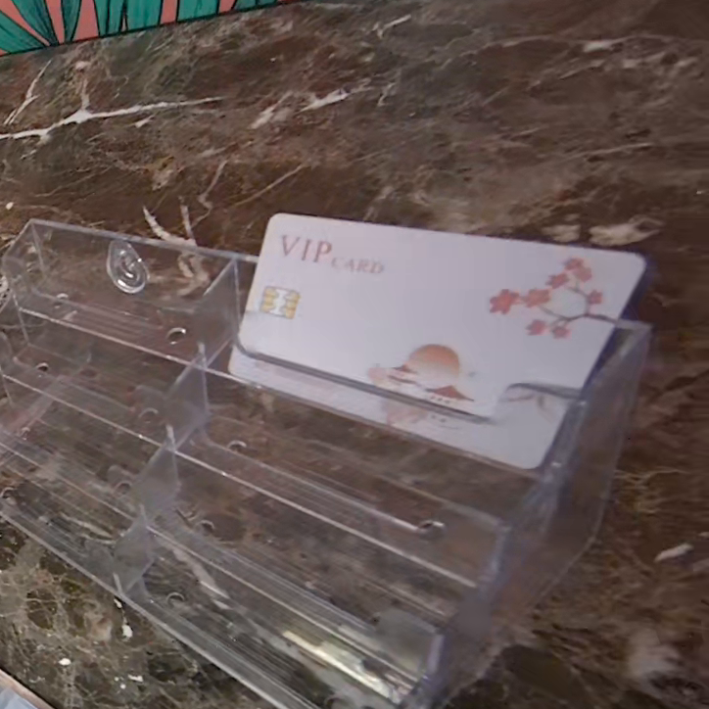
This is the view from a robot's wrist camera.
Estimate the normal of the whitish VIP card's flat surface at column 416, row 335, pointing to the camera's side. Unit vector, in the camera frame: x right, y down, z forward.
x=-0.44, y=0.15, z=-0.88
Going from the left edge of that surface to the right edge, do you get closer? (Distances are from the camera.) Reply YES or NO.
YES
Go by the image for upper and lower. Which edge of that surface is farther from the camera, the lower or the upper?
Lower
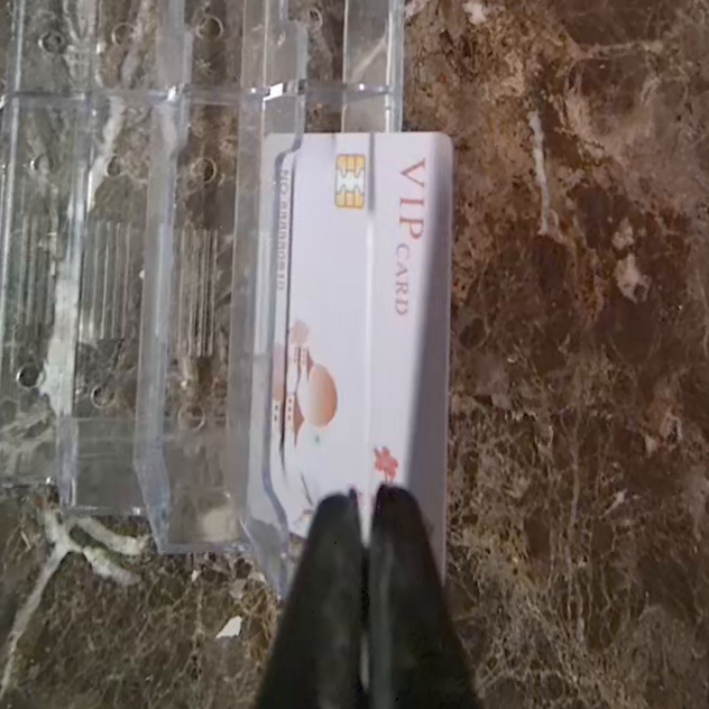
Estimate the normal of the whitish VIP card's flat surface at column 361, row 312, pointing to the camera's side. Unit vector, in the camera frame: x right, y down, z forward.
x=-0.65, y=0.14, z=-0.75
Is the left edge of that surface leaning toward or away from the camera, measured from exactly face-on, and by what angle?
40° away
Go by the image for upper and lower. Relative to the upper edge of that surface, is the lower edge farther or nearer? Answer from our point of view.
Farther
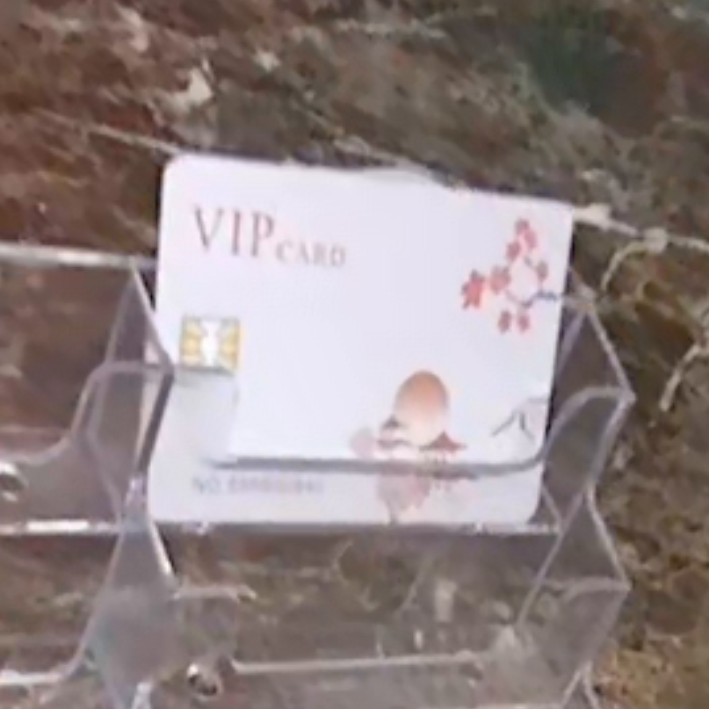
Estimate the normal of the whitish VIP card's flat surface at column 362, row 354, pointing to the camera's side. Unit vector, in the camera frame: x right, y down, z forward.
x=0.56, y=0.08, z=-0.83
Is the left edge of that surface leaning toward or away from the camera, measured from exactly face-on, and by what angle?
34° toward
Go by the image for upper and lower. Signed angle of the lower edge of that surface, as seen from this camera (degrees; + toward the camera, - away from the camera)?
-6
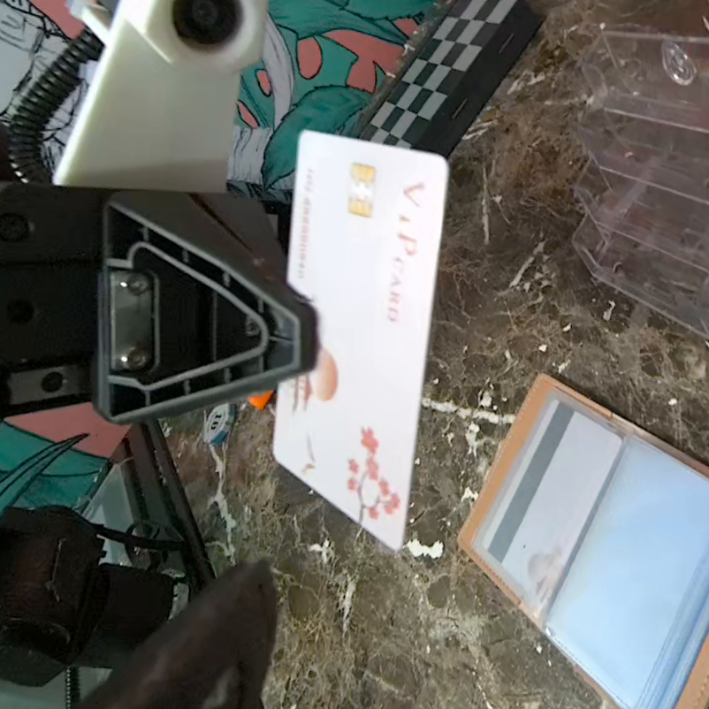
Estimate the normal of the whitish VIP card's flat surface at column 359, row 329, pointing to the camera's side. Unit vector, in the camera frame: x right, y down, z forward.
x=-0.78, y=0.15, z=-0.60
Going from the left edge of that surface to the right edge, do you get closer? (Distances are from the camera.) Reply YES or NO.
YES
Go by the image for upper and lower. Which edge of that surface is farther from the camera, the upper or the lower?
Lower
